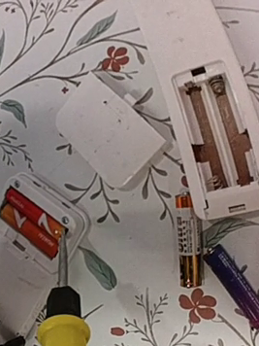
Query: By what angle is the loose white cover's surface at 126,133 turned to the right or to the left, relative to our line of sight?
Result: 22 degrees left
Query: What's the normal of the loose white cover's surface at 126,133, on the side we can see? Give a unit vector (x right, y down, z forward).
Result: [-0.36, 0.03, -0.93]
